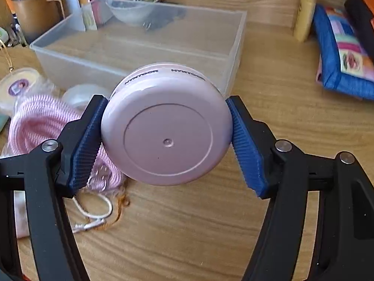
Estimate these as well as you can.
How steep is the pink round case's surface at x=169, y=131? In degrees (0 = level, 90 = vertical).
64°
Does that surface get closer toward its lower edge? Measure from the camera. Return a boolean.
false
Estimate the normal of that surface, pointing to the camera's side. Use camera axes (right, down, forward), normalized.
(0.16, 0.51, -0.84)
